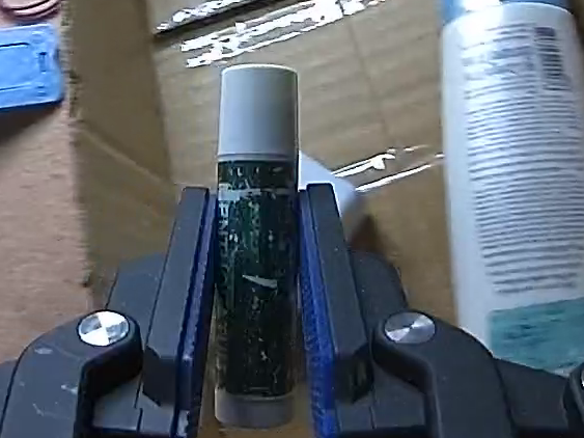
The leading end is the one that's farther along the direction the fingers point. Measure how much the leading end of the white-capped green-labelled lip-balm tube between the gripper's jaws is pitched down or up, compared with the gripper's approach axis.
57° up
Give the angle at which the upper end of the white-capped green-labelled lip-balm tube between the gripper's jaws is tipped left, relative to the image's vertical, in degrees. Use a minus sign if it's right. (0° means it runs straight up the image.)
-2
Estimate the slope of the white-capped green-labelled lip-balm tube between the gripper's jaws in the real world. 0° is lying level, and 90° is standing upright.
12°
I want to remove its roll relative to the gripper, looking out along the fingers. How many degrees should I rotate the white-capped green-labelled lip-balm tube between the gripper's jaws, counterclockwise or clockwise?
turn it 2° counterclockwise
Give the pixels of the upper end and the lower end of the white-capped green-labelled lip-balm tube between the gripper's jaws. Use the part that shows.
(x=262, y=66) and (x=252, y=428)
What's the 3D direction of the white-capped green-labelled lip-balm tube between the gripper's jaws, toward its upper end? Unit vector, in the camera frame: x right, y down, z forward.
[0.02, -1.00, 0.04]
